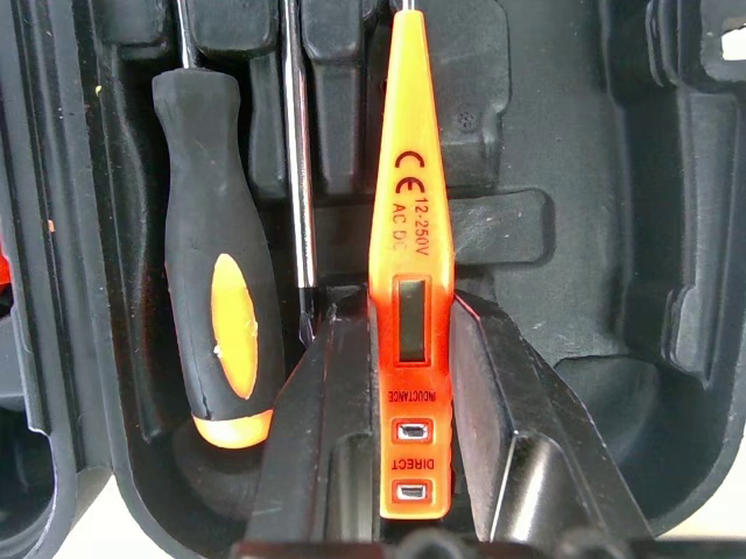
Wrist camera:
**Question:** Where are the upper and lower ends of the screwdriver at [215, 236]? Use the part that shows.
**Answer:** [180, 0] and [248, 446]

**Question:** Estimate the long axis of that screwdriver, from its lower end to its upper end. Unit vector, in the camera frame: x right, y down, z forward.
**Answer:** (-0.13, -0.99, -0.05)

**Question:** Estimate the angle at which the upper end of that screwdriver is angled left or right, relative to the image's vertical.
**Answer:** left by 9°

